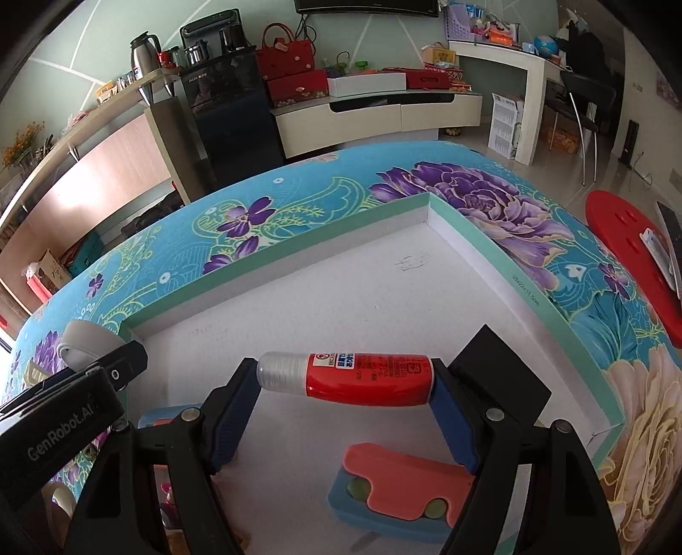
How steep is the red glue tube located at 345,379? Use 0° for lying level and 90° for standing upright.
4°.
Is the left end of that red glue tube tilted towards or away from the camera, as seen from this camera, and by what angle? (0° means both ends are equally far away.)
5° away.
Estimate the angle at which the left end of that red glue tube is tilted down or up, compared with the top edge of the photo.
3° up.
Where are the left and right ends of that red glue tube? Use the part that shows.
257,370 and 433,381
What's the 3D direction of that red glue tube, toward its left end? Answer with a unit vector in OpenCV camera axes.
x=-0.99, y=-0.02, z=0.11
